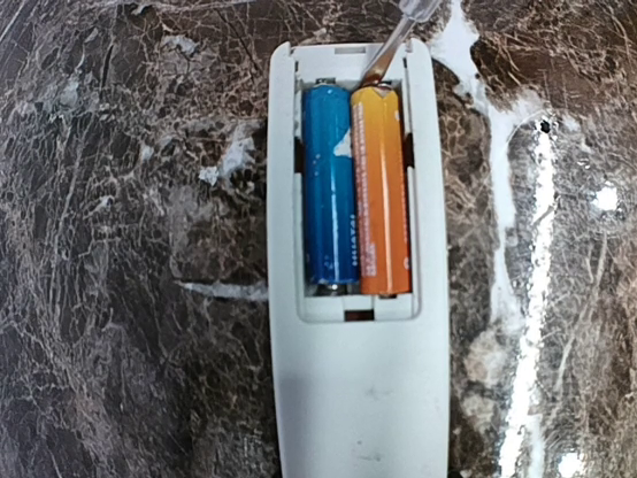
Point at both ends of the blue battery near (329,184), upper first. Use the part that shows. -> (328,84) and (331,285)
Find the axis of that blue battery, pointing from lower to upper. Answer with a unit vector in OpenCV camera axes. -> (-0.02, -0.99, 0.10)
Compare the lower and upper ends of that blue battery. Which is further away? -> The upper end
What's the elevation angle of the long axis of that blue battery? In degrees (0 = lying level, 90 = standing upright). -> 1 degree
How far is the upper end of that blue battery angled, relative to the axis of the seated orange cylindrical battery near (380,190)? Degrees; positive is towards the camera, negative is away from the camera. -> 0
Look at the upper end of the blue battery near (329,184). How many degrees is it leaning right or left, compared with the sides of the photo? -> Left by 1 degree
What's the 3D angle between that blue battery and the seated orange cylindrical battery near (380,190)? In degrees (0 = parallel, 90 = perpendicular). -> 1 degree
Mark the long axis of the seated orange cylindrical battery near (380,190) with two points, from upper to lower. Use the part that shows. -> (374,85) and (385,294)
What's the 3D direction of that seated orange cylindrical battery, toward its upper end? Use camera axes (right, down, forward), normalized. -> (-0.04, -0.99, 0.09)
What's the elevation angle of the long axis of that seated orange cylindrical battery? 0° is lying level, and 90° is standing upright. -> 0 degrees
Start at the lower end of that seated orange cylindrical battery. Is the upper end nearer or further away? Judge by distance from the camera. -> Further away
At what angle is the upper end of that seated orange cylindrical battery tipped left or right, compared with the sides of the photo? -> Left by 3 degrees
